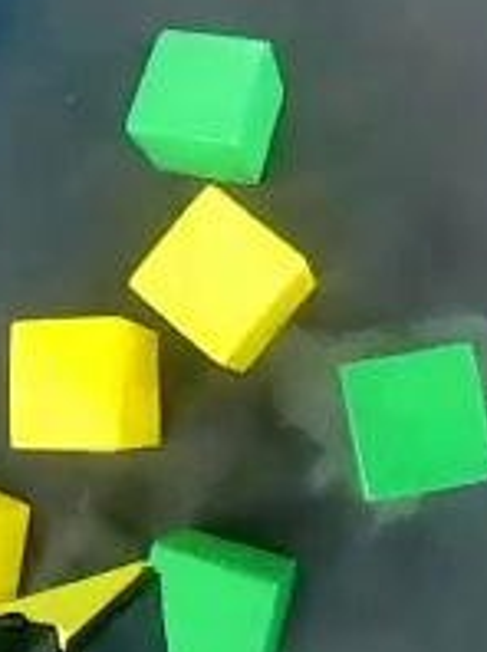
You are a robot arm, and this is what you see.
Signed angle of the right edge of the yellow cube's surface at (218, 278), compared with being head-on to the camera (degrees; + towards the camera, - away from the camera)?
15

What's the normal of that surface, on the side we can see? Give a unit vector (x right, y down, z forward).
x=-0.22, y=-0.07, z=-0.97

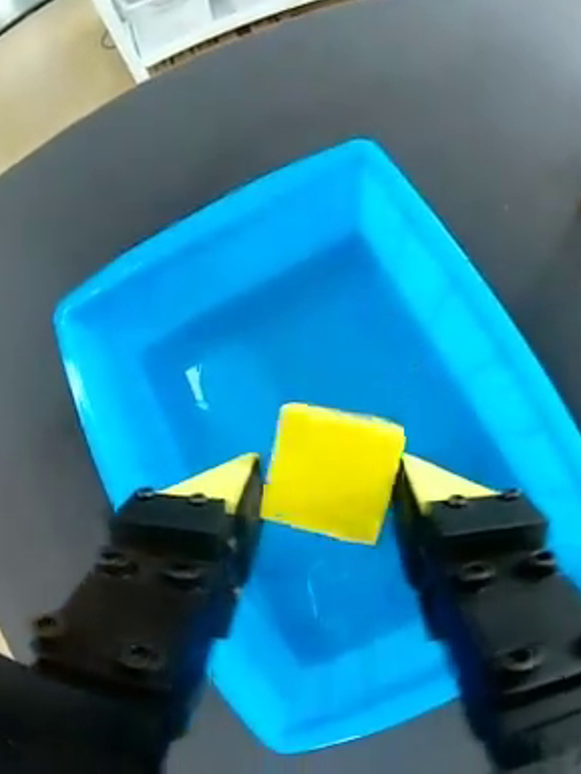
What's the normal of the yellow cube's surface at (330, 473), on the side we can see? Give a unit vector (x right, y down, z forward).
x=-0.16, y=0.08, z=-0.98

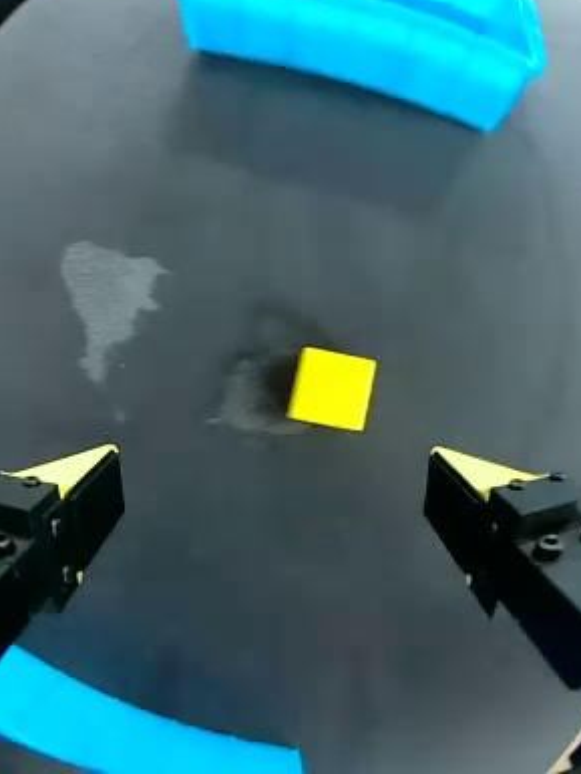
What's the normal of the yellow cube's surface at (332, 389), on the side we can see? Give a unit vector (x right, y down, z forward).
x=0.05, y=-0.05, z=-1.00

